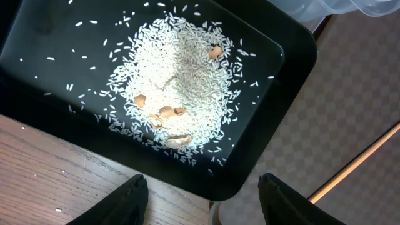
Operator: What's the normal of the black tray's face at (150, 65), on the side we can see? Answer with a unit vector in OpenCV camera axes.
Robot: [0.13, 0.19, -0.97]
